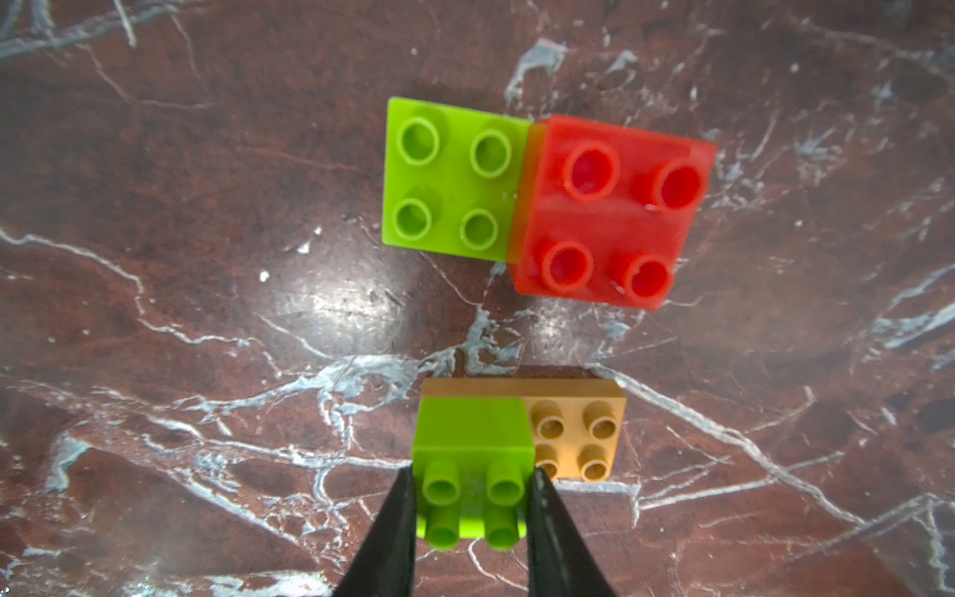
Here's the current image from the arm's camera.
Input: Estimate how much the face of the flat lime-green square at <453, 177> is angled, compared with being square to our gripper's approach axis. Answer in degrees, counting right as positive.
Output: -1
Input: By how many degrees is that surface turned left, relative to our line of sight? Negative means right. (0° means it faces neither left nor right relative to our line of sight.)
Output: 4
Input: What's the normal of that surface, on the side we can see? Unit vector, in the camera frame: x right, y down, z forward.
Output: [0.00, 0.41, -0.91]
